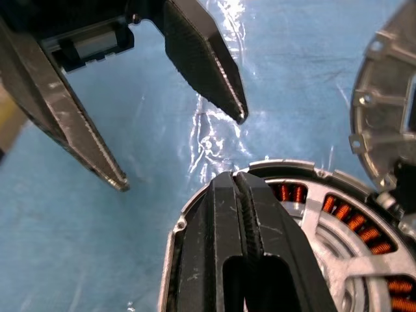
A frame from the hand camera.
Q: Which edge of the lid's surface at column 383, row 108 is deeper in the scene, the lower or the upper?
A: Lower.
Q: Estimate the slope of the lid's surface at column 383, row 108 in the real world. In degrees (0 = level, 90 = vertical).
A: 65 deg.
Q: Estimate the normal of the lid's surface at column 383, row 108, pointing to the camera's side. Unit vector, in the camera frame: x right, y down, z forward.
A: (-0.62, 0.31, -0.72)
